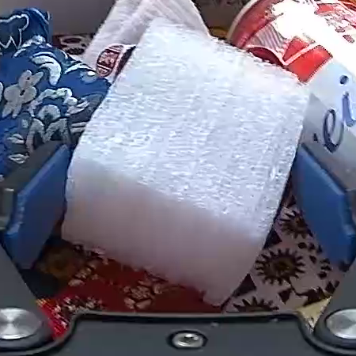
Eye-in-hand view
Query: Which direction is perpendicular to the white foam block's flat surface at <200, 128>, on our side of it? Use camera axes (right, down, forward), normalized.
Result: x=0.19, y=-0.58, z=-0.79
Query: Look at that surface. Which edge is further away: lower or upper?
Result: upper
